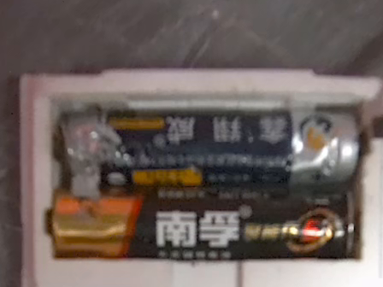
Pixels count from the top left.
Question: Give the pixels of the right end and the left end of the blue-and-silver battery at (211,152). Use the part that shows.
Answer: (361,152) and (61,152)

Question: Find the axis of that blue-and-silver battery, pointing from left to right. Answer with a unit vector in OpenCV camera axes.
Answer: x=1.00, y=0.00, z=0.00

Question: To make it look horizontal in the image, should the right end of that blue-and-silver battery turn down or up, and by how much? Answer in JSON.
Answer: {"turn": "none", "degrees": 0}

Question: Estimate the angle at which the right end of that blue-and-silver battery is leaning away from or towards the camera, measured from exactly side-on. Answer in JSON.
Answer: {"direction": "away", "degrees": 2}

